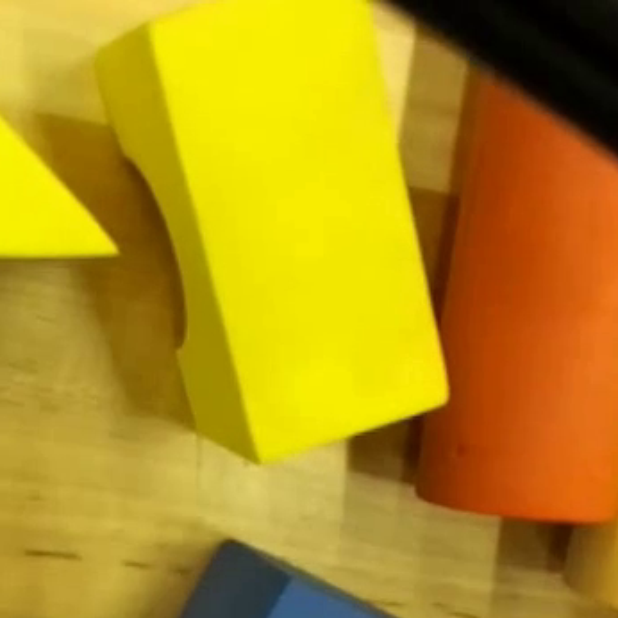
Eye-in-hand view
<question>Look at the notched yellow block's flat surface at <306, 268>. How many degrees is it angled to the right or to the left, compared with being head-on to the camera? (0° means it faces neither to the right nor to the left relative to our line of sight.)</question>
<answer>21° to the right</answer>
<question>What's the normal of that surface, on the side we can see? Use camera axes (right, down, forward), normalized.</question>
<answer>(0.35, 0.04, -0.93)</answer>
